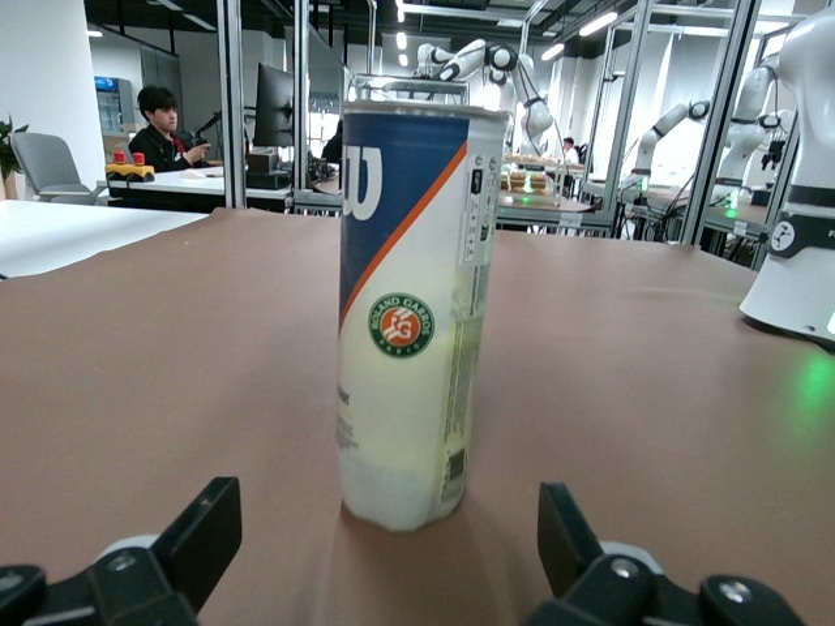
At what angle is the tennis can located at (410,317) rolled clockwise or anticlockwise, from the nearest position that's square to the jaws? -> 5° clockwise
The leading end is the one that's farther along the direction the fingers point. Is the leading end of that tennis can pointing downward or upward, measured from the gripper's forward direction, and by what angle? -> 75° down
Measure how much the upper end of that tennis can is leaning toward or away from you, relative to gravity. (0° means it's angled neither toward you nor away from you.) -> 1° toward
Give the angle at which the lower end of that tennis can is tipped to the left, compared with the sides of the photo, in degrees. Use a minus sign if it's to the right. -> 3
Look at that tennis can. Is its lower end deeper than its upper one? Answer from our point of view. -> yes
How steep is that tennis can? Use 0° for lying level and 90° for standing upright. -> 89°
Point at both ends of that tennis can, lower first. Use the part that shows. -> (397,530) and (423,103)
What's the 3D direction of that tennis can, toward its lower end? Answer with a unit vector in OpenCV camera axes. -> x=-0.06, y=0.94, z=0.34
